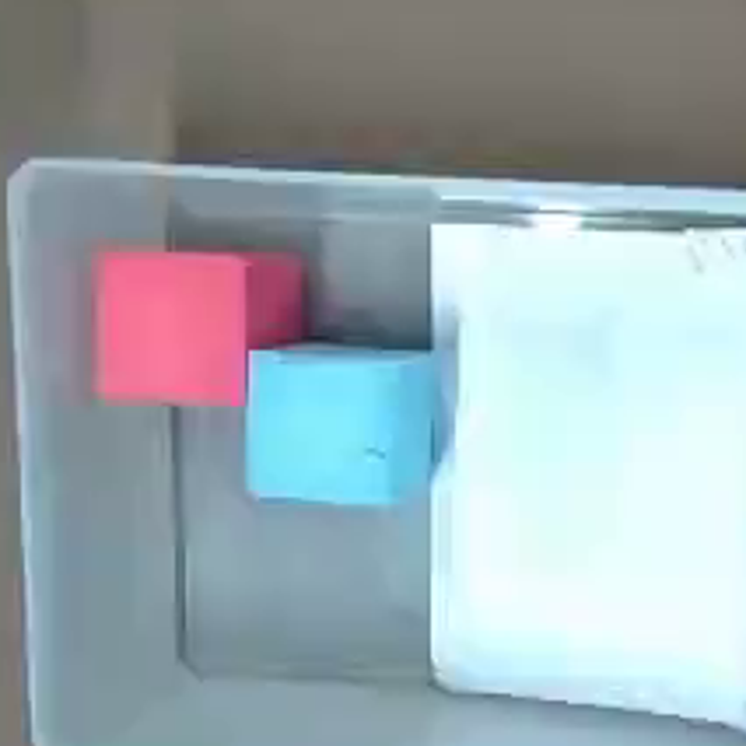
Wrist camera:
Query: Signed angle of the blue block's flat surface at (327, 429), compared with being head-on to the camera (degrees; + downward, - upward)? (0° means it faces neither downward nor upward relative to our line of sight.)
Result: 7
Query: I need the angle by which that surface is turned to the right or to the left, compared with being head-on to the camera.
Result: 20 deg to the left
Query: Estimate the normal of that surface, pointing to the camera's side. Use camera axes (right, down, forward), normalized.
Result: [-0.31, 0.07, -0.95]
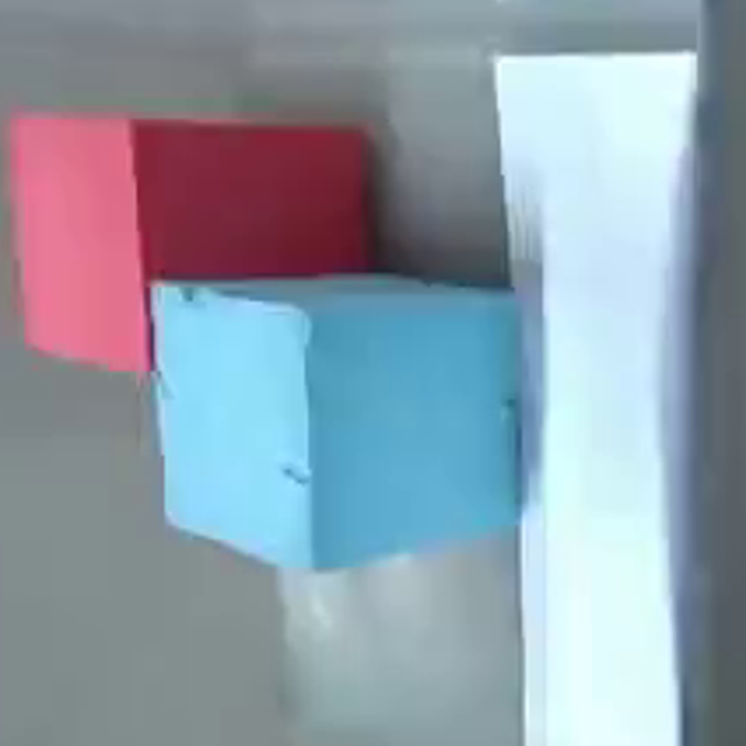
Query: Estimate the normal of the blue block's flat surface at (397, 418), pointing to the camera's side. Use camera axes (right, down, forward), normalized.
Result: [0.54, 0.04, -0.84]
